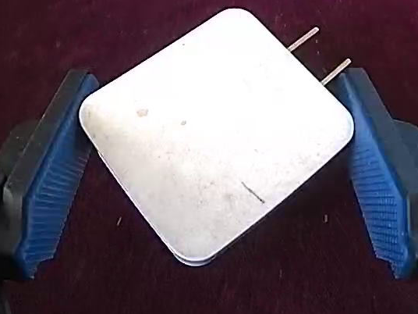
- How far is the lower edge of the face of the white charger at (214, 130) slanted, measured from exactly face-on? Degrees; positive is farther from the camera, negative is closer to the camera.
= -16
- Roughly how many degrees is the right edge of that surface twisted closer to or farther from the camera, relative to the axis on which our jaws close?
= closer to the camera by 1 deg
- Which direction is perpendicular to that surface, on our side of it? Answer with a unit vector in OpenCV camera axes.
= (0.00, -0.23, -0.97)
